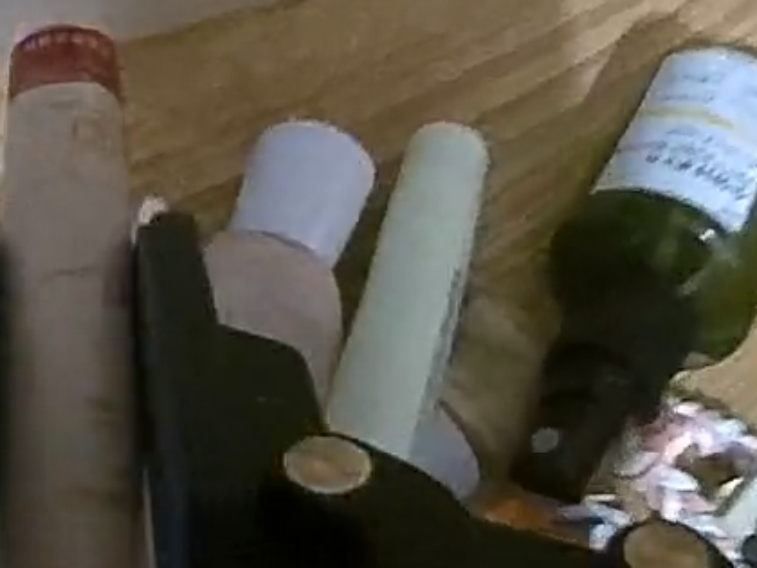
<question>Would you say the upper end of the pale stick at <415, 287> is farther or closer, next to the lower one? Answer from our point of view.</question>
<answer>Farther.</answer>
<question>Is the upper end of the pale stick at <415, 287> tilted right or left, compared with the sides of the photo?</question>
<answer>Right.</answer>
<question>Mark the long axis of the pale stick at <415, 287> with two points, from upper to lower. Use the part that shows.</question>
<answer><455, 122> and <368, 449></answer>
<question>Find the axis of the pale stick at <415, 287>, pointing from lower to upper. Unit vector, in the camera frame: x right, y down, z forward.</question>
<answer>x=0.21, y=-0.75, z=0.63</answer>
